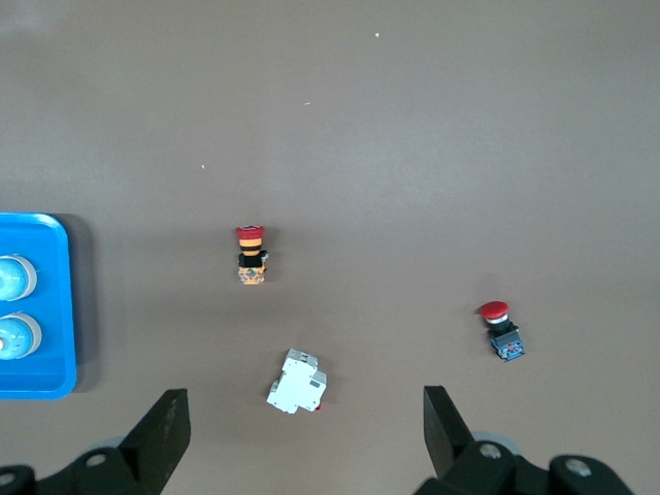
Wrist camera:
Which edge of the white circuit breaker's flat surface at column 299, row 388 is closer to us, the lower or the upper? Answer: The upper edge.
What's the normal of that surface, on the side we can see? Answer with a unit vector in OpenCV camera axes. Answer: x=0.00, y=0.11, z=-0.99
